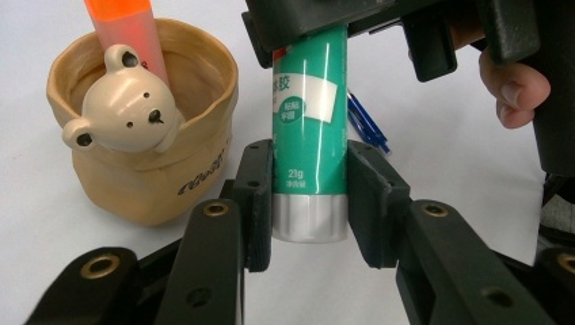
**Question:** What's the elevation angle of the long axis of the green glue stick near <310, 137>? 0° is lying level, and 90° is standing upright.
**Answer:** 34 degrees

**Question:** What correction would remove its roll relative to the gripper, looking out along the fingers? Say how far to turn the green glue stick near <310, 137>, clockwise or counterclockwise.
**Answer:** turn it counterclockwise by 1 degree

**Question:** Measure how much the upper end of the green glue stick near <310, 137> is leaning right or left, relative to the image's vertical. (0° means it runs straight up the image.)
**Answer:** right by 2 degrees

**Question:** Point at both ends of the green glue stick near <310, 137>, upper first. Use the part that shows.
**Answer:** <313, 26> and <307, 242>

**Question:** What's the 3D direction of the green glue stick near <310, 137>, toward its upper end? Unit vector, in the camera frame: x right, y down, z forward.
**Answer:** (0.02, -1.00, -0.07)

